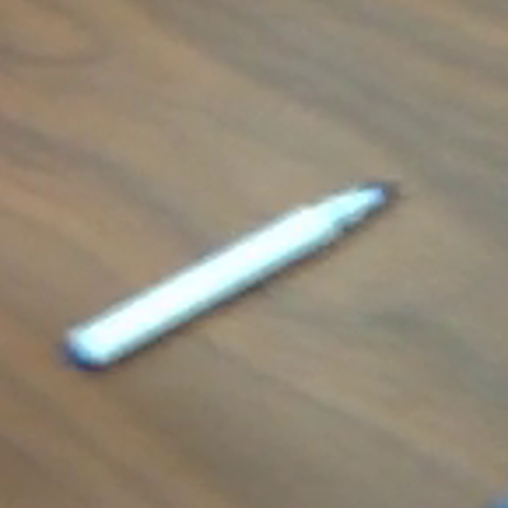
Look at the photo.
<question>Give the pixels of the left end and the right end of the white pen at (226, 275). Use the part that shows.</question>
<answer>(70, 358) and (392, 187)</answer>
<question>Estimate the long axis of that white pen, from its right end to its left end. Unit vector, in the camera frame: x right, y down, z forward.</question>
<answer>[-0.88, 0.47, 0.04]</answer>
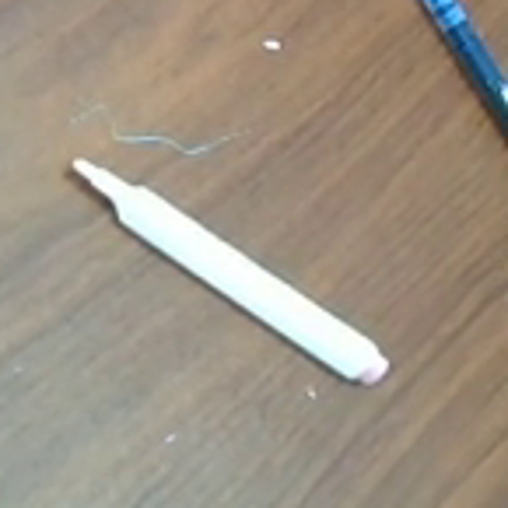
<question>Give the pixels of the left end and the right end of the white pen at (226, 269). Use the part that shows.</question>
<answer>(74, 164) and (383, 378)</answer>
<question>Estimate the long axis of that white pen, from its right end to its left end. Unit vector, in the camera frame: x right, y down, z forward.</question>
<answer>[-0.79, -0.55, -0.28]</answer>
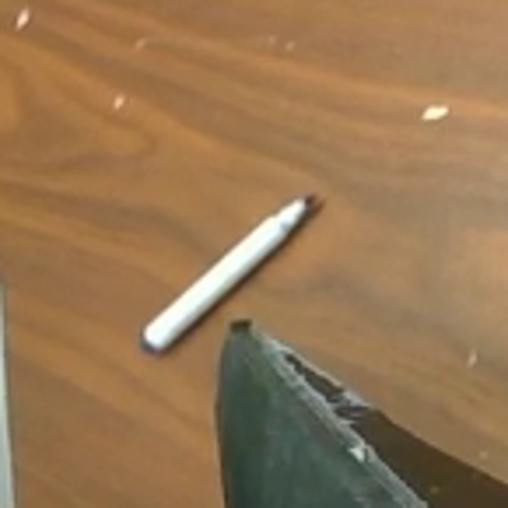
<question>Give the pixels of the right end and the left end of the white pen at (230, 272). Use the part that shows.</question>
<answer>(314, 194) and (148, 348)</answer>
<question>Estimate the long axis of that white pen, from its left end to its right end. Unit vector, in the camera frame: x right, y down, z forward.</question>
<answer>[0.70, -0.66, -0.26]</answer>
